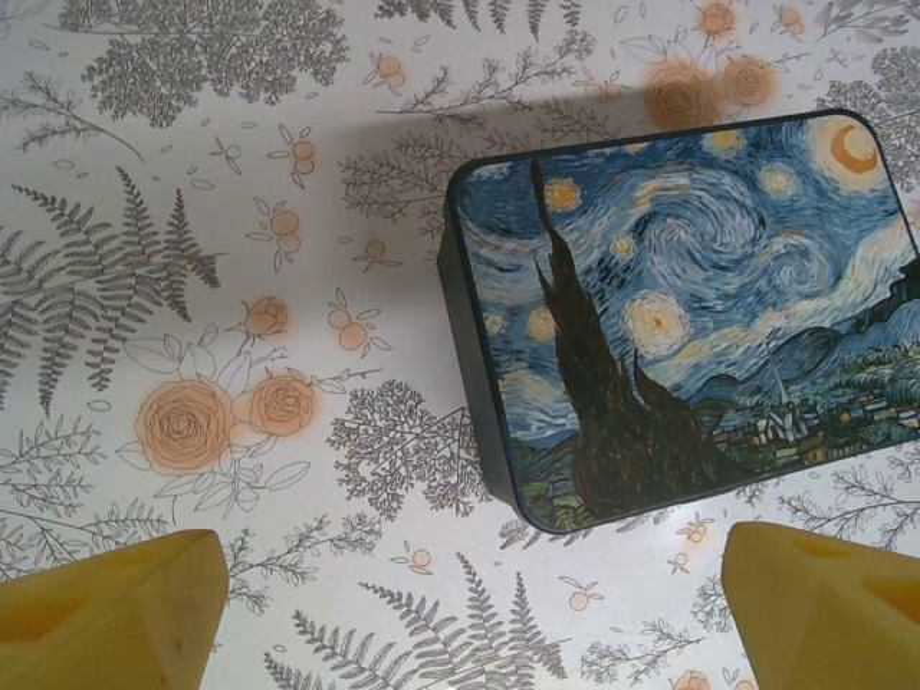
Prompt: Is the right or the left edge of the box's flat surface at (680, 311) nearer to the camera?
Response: left

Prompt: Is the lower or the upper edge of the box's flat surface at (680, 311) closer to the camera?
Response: lower

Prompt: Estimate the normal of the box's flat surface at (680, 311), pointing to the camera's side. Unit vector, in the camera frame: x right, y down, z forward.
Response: (0.12, -0.17, -0.98)

